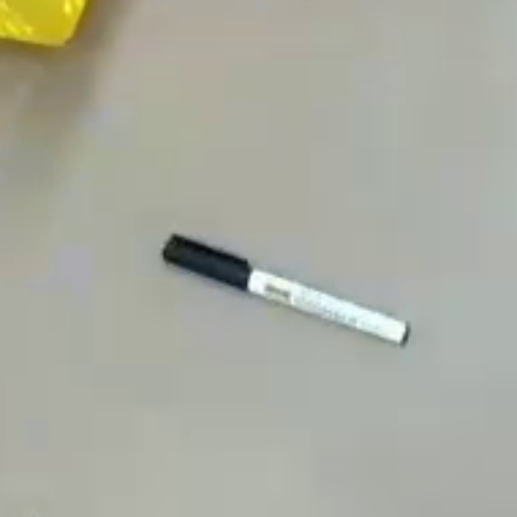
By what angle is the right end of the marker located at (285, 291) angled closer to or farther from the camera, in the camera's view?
7° closer to the camera
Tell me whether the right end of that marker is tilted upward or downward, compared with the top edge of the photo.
downward
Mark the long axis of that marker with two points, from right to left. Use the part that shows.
(408, 337) and (163, 246)
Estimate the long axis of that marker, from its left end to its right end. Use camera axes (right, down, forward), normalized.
(0.93, 0.34, -0.15)
